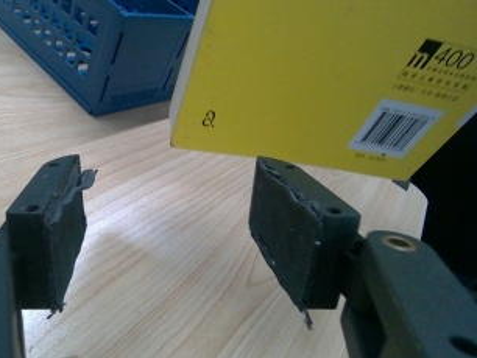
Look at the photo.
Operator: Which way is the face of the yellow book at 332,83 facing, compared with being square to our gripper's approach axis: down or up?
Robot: Down
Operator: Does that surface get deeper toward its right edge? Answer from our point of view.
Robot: Yes
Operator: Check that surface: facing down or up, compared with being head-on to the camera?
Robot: Down
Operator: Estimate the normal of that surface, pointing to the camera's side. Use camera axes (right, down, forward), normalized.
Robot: (0.21, 0.64, -0.74)
